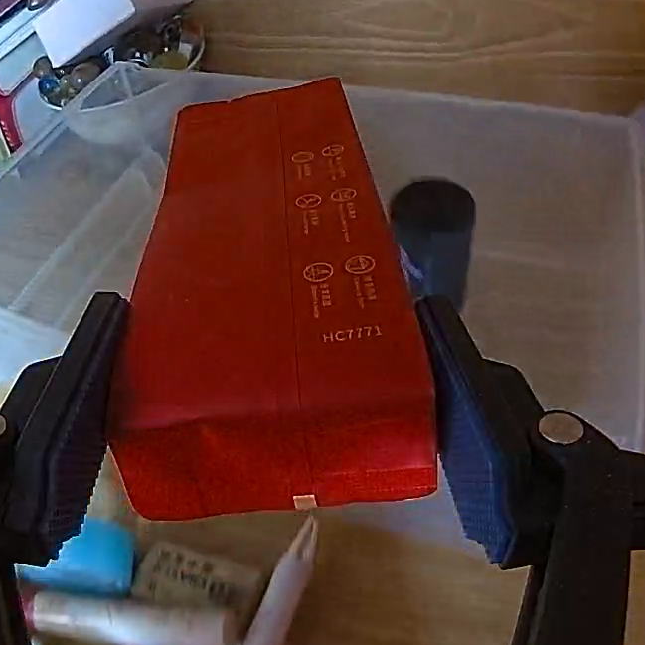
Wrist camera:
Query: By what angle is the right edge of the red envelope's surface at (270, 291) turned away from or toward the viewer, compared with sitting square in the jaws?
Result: 8 deg toward
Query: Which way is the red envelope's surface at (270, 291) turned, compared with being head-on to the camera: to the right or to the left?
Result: left
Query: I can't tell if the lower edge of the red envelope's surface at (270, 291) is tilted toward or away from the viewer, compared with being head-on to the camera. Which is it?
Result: toward
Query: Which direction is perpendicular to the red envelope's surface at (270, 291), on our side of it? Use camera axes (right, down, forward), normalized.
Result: (-0.09, -0.71, -0.70)
